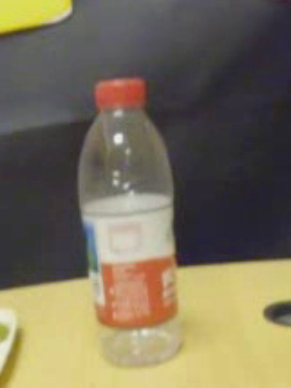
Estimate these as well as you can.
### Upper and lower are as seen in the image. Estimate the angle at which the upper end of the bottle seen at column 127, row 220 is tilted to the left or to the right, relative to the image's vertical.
to the left by 4°

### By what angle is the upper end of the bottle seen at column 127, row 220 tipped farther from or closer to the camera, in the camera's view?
closer to the camera by 7°

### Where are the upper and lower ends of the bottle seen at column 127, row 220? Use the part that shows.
column 120, row 78 and column 141, row 366

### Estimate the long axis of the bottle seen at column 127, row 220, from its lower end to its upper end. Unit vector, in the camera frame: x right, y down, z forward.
[-0.07, -1.00, -0.06]

